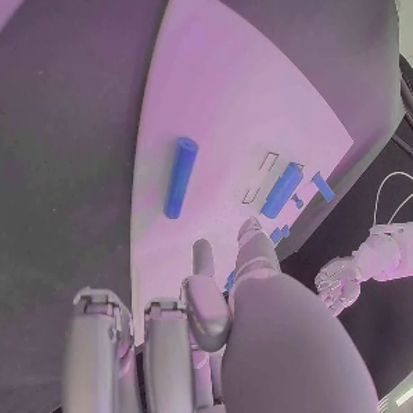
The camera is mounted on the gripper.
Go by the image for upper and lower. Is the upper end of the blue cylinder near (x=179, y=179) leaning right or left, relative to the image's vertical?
right
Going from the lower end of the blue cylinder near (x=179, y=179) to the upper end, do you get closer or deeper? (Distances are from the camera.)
closer
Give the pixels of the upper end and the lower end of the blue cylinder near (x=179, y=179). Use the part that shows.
(x=189, y=139) and (x=171, y=218)
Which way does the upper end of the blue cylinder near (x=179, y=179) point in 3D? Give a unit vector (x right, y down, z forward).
(0.31, -0.74, -0.60)
